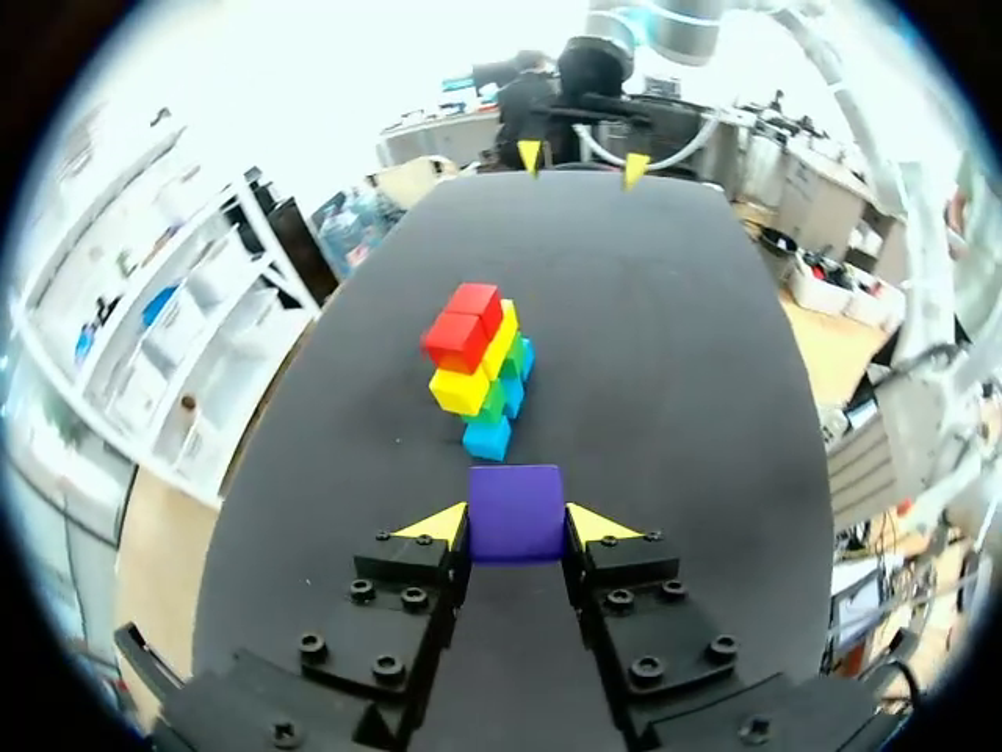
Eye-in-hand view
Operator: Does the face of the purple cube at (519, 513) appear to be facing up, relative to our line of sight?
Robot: yep
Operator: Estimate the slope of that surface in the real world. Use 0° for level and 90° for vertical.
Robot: 11 degrees
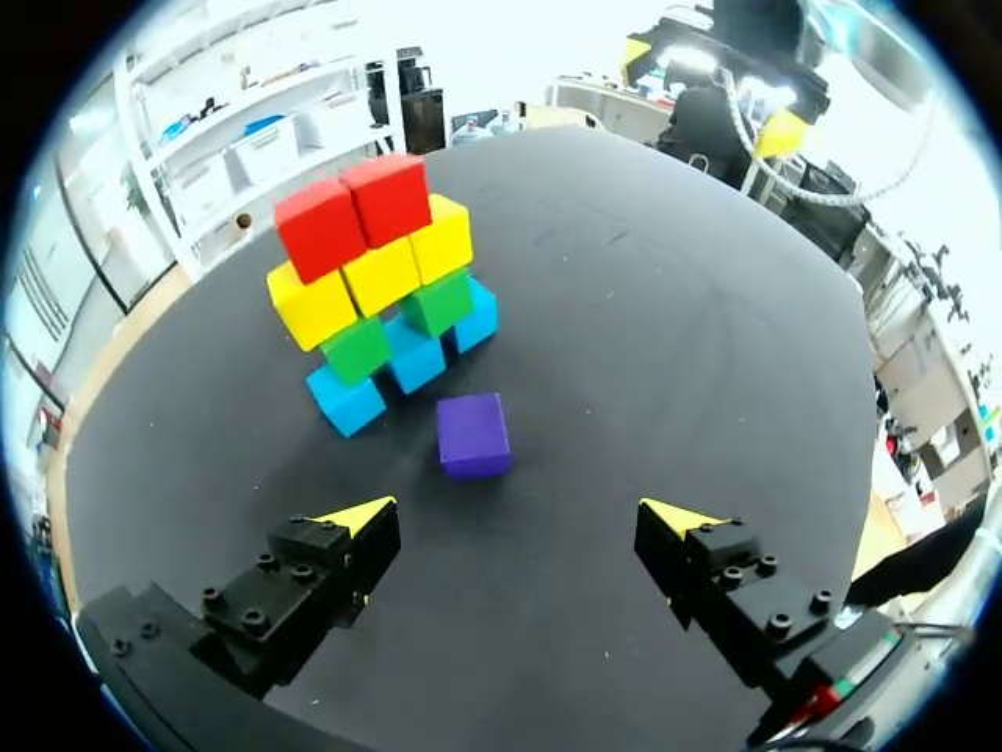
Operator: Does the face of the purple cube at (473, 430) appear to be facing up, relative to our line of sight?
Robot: yep
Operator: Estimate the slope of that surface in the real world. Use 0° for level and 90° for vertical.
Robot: 1 degree
